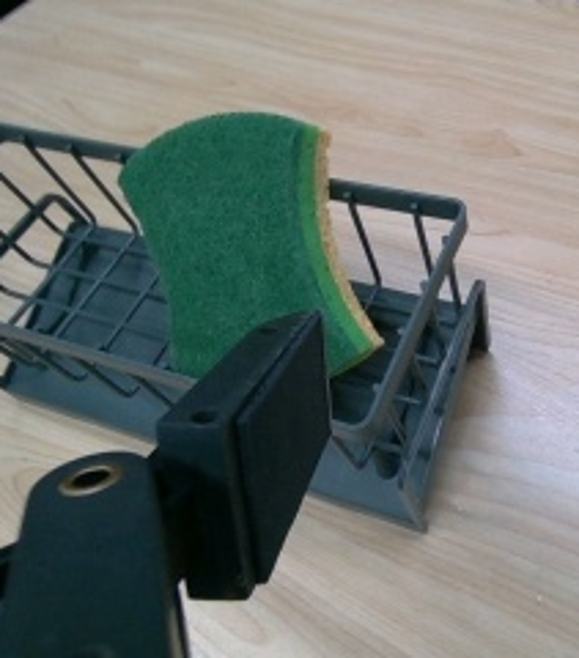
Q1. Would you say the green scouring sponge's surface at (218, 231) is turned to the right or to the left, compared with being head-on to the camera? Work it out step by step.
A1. Normal (right, down, forward): (-0.53, 0.10, -0.84)
Result: Left

